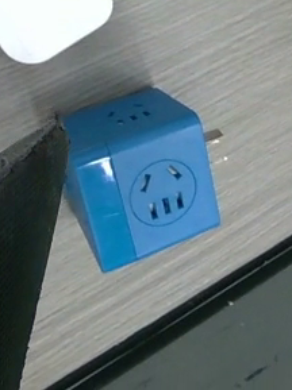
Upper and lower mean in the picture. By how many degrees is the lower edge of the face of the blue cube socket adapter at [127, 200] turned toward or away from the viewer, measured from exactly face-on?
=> 24° away from the viewer
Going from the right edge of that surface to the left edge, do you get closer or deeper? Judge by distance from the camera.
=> closer
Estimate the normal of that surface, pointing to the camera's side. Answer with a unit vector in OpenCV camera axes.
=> x=0.32, y=0.38, z=-0.87
